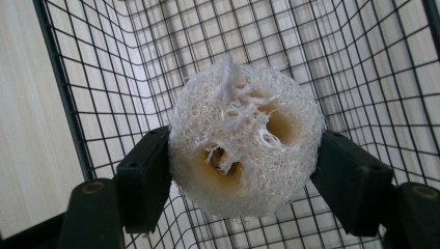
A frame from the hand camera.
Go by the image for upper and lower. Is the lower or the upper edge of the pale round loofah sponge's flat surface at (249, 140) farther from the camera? lower
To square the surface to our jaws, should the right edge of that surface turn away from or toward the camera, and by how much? turn it away from the camera by 3 deg
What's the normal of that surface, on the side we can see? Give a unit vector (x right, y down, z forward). (-0.04, 0.13, -0.99)
